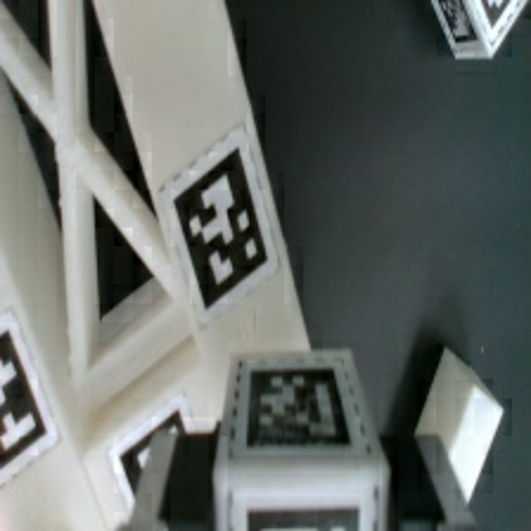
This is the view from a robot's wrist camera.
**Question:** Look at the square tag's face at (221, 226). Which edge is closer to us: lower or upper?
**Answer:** The upper edge

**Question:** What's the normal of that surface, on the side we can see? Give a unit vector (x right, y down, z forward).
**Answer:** (0.06, 0.27, -0.96)

